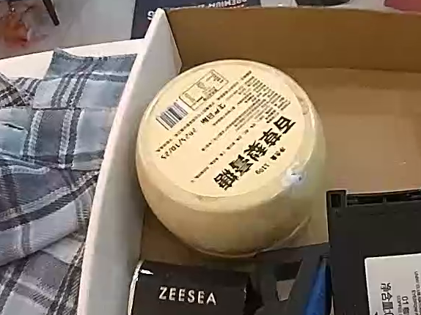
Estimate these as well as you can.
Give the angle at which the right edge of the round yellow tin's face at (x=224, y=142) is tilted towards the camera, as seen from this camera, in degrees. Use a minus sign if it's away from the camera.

8

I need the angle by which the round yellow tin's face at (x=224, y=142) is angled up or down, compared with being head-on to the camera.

33° up

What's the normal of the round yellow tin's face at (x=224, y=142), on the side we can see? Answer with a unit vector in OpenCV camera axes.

(-0.15, -0.51, -0.85)

